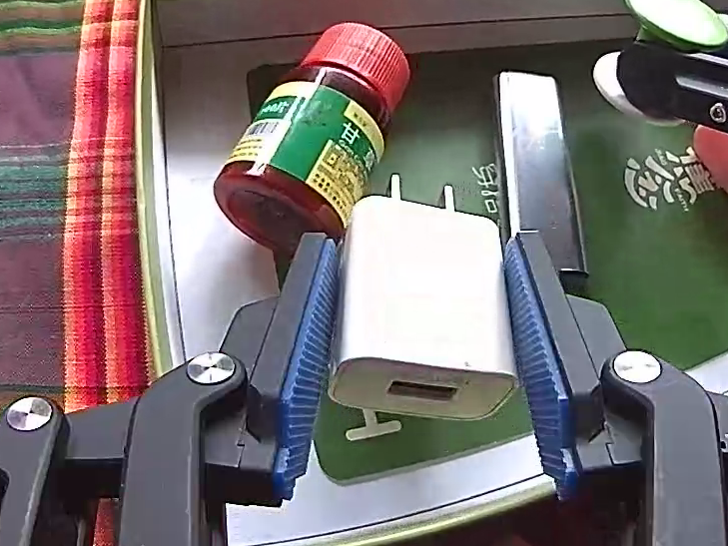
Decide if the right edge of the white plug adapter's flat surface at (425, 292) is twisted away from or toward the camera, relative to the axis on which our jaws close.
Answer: away
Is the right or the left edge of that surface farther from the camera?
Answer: right
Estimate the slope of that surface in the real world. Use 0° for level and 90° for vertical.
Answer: 14°
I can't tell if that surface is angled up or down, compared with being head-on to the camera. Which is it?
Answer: up
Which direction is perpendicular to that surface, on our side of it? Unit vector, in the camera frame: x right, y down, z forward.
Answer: (0.12, -0.58, -0.81)
